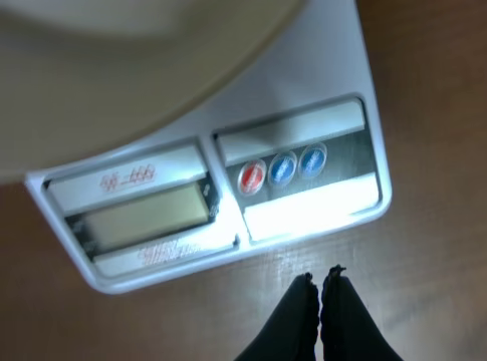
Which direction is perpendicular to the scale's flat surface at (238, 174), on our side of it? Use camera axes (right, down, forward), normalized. x=-0.08, y=0.32, z=-0.95
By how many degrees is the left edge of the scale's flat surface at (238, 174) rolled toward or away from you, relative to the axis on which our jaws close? Toward by 8°
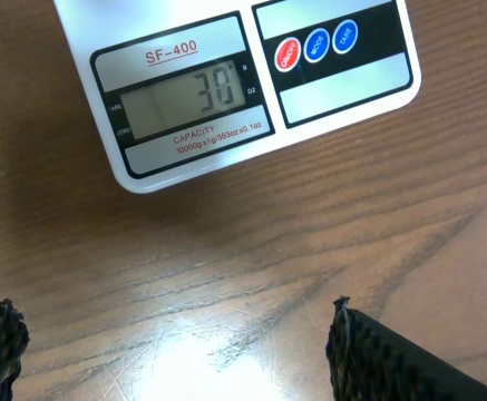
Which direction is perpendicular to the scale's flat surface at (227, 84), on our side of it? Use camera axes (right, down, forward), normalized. x=0.30, y=0.08, z=-0.95
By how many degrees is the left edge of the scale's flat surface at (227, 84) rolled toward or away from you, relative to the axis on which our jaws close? Toward by 8°
